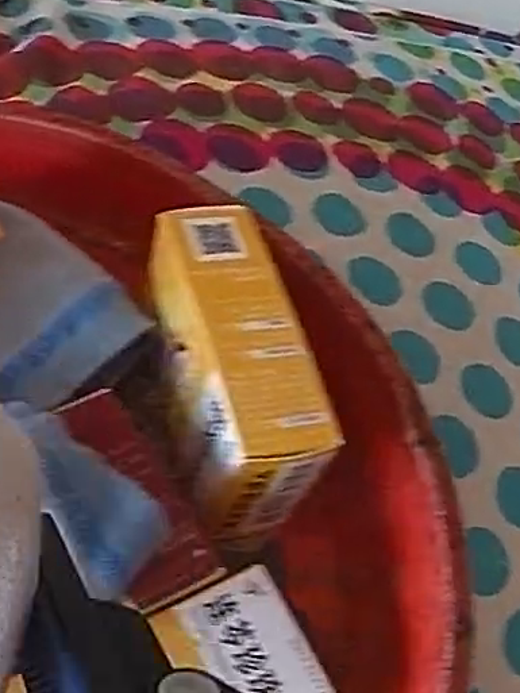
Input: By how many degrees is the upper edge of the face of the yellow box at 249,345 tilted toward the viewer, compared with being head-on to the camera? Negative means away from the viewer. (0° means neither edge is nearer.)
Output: -38
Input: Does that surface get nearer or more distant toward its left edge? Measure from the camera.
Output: nearer
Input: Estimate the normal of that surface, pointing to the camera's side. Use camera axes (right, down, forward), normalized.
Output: x=0.27, y=-0.59, z=-0.76
